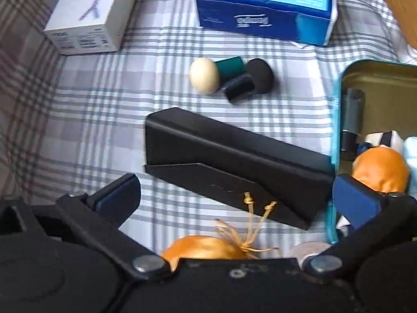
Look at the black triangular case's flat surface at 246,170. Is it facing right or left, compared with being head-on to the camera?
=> left
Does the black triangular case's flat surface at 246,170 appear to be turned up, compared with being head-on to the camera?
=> no
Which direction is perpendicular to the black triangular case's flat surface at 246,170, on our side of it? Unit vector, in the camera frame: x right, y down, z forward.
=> [-0.37, 0.53, -0.76]
